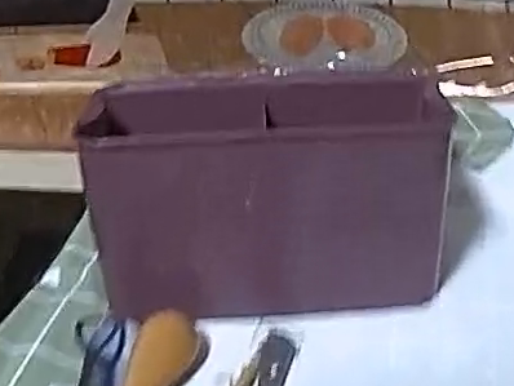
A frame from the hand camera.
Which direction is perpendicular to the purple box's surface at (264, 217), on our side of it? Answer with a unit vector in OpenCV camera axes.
[-0.01, 0.47, -0.88]
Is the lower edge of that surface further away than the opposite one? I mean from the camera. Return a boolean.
True
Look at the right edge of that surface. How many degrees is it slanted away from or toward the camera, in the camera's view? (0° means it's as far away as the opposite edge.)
0°.
